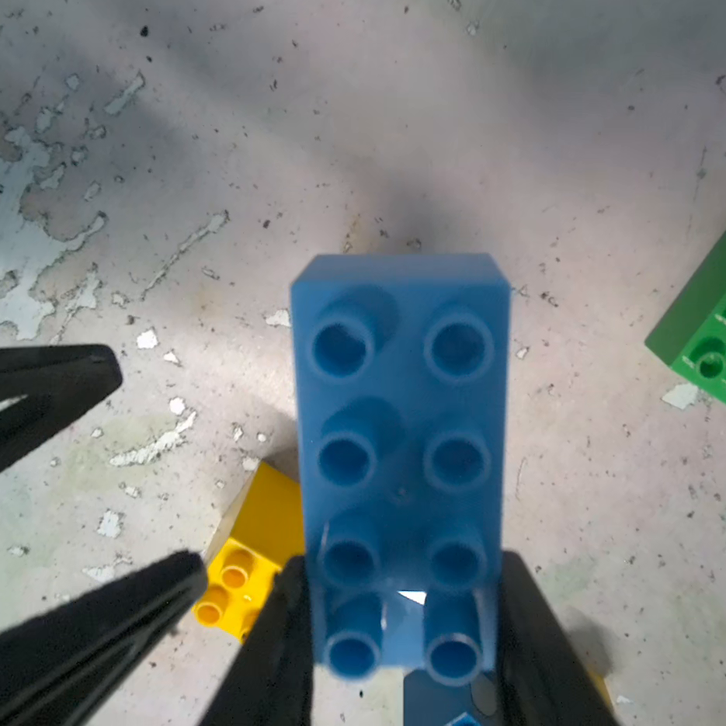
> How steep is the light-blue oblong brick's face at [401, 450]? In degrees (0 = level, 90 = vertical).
5 degrees
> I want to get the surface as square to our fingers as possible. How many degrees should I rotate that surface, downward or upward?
Turn it down by 16 degrees
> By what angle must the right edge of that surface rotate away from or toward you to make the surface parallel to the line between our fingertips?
0 degrees
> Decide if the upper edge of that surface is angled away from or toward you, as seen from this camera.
Toward
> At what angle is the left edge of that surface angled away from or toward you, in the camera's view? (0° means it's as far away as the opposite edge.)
0 degrees
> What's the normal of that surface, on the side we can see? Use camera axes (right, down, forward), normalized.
x=-0.06, y=0.33, z=-0.94
